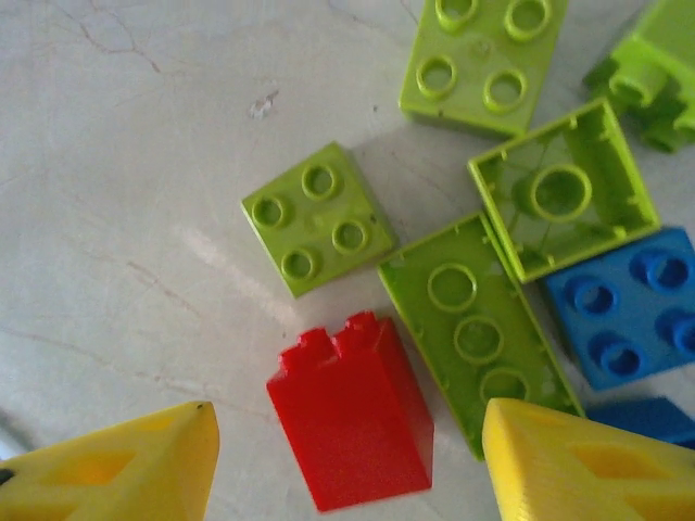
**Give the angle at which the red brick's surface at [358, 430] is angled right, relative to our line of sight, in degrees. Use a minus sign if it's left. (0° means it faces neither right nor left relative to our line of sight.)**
-12

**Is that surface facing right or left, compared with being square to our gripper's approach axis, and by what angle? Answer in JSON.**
{"direction": "left", "degrees": 13}

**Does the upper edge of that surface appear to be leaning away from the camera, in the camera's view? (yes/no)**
No.

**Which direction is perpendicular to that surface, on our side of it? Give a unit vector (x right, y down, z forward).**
(-0.21, 0.13, -0.97)

